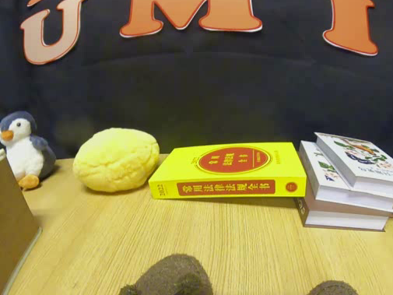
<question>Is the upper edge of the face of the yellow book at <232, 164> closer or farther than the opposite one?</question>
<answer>Farther</answer>
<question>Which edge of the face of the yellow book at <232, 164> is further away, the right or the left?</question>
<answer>The left edge</answer>
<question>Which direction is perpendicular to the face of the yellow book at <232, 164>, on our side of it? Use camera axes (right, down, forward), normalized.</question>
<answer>(-0.16, -0.92, -0.35)</answer>
